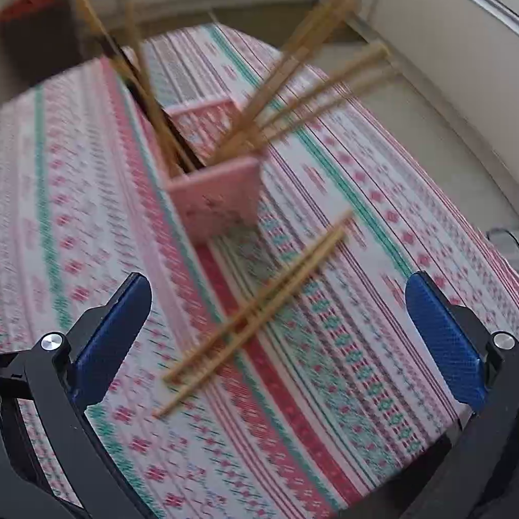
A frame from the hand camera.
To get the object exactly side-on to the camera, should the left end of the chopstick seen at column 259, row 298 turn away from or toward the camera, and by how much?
Turn it away from the camera by 13 degrees
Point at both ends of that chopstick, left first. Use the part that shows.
column 163, row 380 and column 351, row 210
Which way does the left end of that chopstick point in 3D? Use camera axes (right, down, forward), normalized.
[-0.72, 0.64, -0.27]
